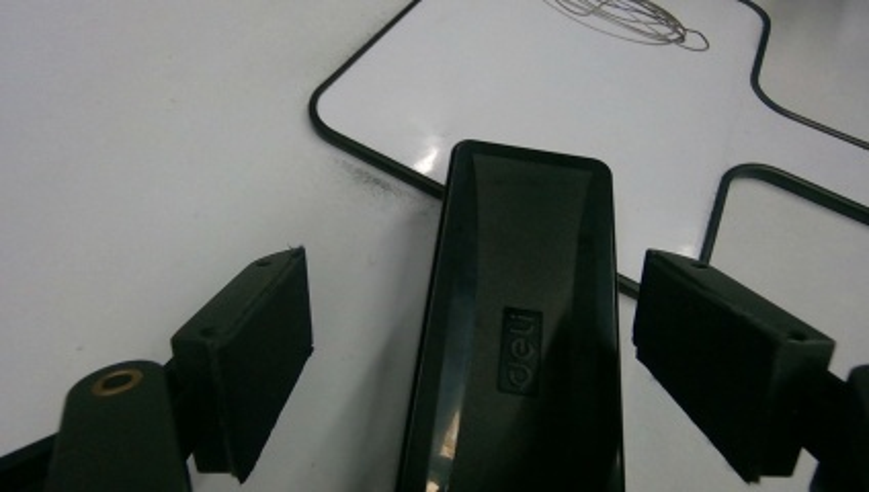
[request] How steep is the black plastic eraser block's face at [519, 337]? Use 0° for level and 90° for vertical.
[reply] 5 degrees
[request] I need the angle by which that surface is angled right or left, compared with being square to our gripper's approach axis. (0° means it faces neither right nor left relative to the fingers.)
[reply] right by 4 degrees
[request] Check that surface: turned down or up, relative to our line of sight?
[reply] up
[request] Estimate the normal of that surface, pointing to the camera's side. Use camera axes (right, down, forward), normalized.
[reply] (0.05, -0.41, -0.91)
